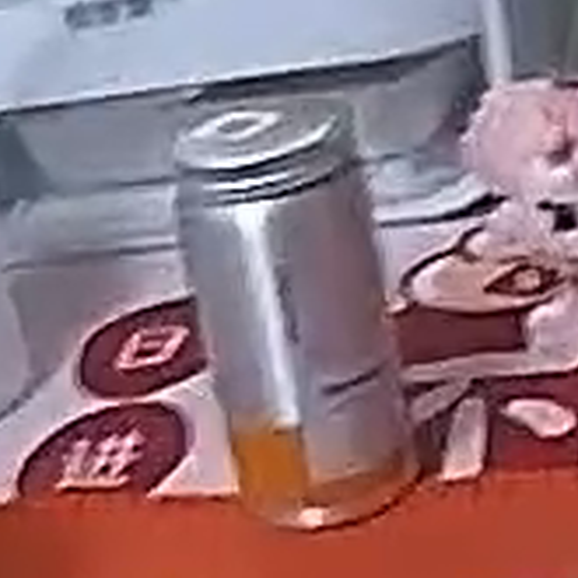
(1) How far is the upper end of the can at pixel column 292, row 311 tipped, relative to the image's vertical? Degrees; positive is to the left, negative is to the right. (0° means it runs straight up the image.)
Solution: 12
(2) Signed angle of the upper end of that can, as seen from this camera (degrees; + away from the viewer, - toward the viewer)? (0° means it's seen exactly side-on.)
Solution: -21
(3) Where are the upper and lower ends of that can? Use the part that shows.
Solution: column 247, row 100 and column 337, row 522
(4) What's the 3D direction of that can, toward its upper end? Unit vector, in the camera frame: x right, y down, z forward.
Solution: x=-0.20, y=-0.92, z=-0.34
